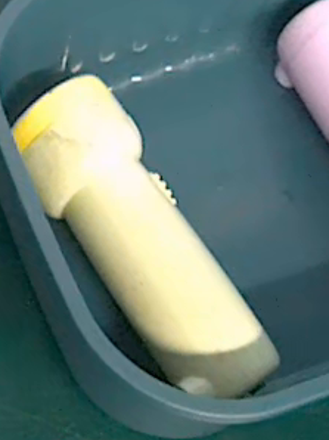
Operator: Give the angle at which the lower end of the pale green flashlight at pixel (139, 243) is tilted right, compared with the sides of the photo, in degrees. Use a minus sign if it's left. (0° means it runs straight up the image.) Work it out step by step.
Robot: Ends: lower (238, 402); upper (45, 92)
Result: 32
